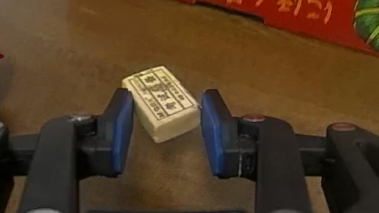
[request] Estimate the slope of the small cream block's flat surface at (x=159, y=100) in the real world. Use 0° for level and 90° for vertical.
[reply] 11°
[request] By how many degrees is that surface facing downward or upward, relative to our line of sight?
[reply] 38° upward
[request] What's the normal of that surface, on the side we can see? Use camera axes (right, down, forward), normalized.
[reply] (0.04, -0.60, -0.80)
